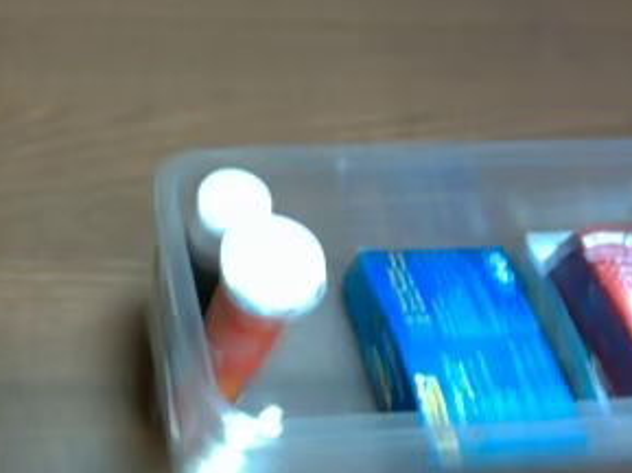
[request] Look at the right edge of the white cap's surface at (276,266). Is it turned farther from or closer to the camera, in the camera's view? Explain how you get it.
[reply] Normal (right, down, forward): (0.25, -0.57, -0.79)
Result: farther
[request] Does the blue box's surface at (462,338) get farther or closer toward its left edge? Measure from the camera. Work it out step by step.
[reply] Normal (right, down, forward): (0.34, -0.63, -0.70)
Result: closer
